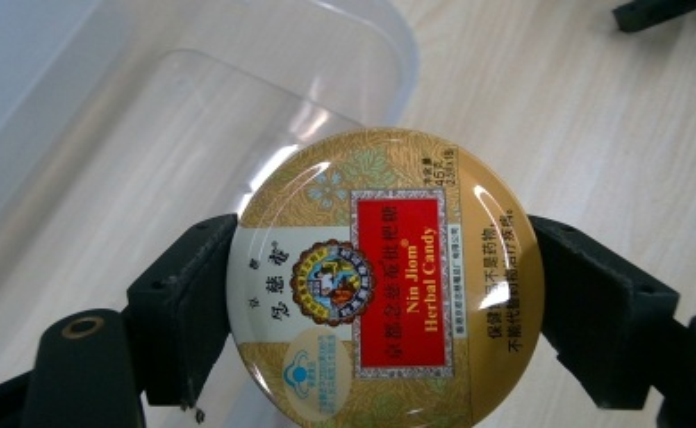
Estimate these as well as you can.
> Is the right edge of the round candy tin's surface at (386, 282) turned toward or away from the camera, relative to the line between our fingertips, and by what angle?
1 degree toward
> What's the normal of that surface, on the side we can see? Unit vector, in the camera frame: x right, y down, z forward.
x=0.00, y=-0.09, z=-1.00
